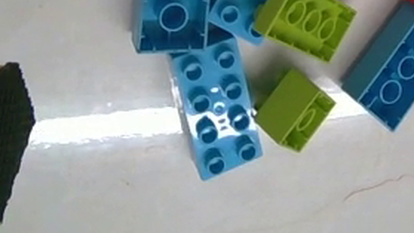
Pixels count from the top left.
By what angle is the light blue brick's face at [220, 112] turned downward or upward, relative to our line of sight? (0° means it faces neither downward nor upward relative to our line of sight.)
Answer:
21° downward
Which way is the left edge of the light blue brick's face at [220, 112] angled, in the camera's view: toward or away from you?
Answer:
toward me
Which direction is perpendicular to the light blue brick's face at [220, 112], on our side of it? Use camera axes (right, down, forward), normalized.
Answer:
[0.28, 0.35, -0.90]
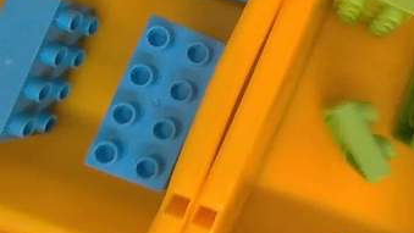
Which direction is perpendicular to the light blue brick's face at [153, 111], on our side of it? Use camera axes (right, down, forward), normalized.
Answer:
[-0.25, -0.01, -0.97]
